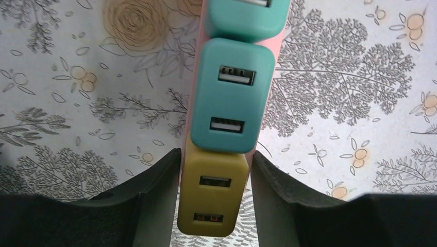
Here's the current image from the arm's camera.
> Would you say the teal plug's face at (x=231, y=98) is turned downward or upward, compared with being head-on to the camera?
Down
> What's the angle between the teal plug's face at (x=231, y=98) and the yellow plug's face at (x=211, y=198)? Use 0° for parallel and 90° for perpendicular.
2 deg
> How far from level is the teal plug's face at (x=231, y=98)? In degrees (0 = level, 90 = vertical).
2 deg
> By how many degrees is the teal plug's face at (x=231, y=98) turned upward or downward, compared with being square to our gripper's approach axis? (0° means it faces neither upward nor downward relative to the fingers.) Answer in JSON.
{"direction": "up", "degrees": 32}
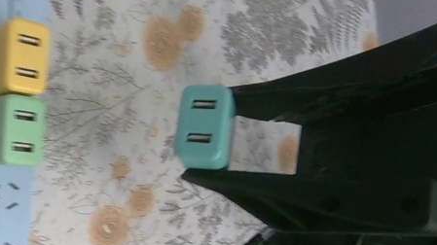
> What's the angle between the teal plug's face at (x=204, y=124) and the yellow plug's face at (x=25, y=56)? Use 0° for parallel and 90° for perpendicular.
56 deg
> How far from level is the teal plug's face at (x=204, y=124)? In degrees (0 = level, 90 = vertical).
55 deg
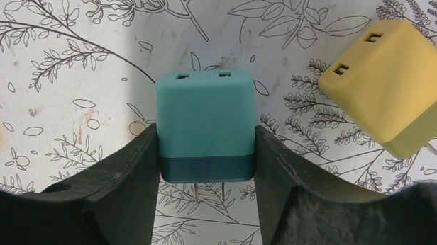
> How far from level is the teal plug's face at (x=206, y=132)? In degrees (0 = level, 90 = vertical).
2 deg
